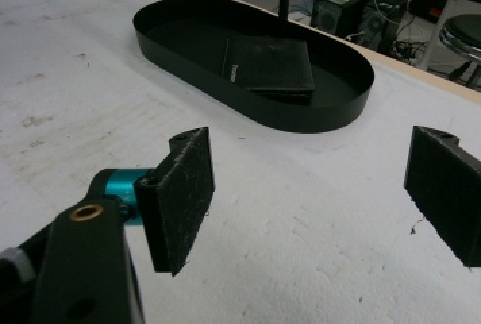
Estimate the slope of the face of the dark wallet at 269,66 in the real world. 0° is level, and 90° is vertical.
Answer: 5 degrees
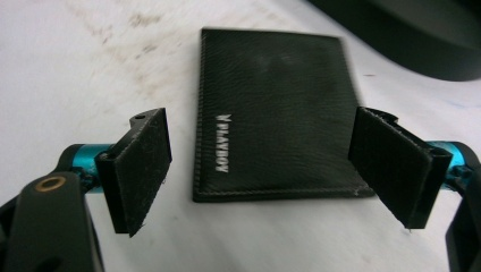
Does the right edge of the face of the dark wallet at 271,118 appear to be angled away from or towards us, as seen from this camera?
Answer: Away from us
